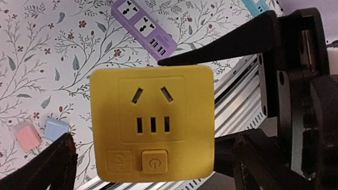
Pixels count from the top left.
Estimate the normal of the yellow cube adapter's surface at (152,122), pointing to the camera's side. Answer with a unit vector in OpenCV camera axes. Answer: x=0.10, y=0.12, z=-0.99
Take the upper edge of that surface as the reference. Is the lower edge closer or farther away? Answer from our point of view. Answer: farther away
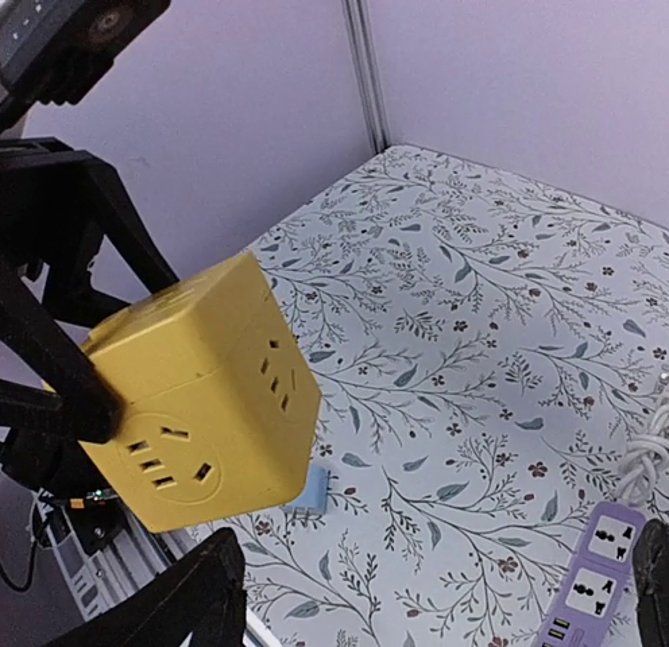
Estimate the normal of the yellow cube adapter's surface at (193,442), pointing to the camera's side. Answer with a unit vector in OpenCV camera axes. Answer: x=-0.08, y=0.38, z=-0.92
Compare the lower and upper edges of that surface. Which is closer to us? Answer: upper
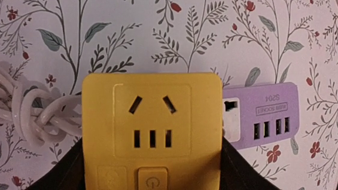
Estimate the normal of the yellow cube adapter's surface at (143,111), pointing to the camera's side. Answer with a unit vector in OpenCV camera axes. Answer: x=0.11, y=0.00, z=-0.99
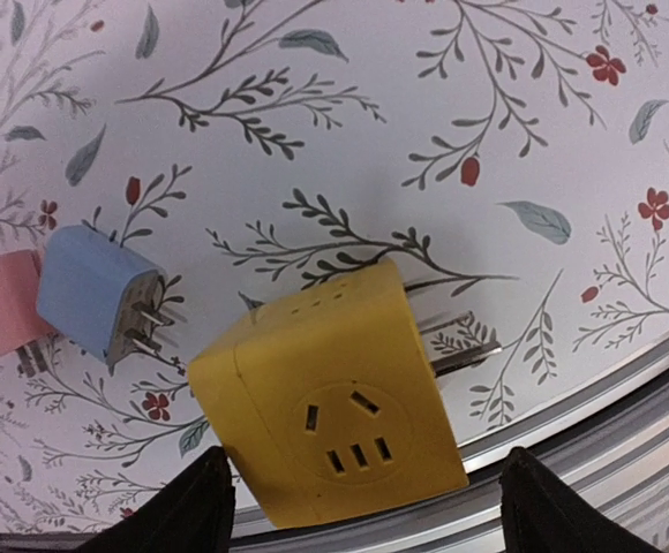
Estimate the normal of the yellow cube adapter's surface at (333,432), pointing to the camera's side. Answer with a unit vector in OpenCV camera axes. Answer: x=-0.09, y=0.14, z=-0.99
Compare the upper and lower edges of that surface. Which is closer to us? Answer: upper
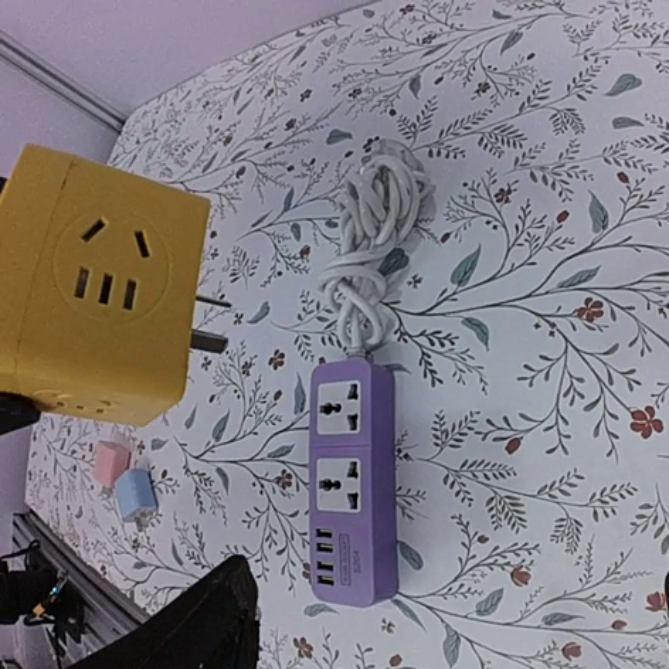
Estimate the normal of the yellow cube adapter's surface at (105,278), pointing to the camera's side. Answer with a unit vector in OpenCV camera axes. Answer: x=0.52, y=-0.27, z=-0.81
